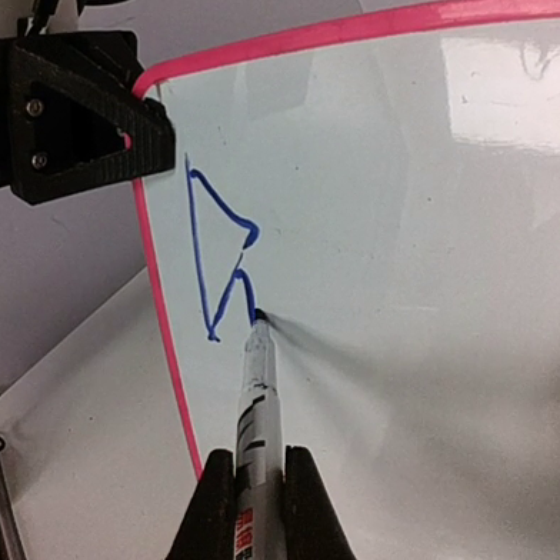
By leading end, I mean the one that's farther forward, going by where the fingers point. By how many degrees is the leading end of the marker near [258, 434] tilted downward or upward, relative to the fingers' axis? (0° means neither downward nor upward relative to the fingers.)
down by 11°

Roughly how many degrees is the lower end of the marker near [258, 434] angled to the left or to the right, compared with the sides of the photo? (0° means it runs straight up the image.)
0°

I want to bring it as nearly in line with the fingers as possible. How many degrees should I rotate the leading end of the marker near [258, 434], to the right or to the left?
0°

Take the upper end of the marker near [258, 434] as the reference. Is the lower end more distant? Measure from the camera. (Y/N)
N

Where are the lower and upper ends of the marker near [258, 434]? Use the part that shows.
[257, 559] and [259, 309]

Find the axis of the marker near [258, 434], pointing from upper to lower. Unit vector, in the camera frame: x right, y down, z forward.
x=0.04, y=0.39, z=-0.92

